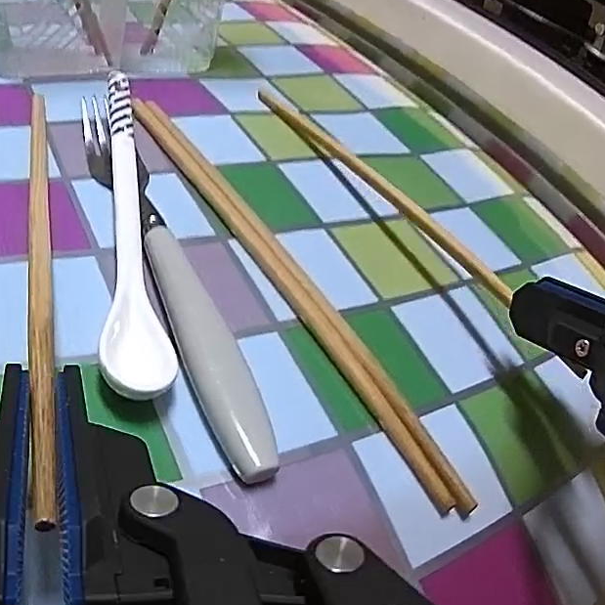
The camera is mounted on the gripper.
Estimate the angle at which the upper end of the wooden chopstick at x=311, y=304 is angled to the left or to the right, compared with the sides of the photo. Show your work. Ends: upper x=136, y=101; lower x=464, y=517
Result: 38° left
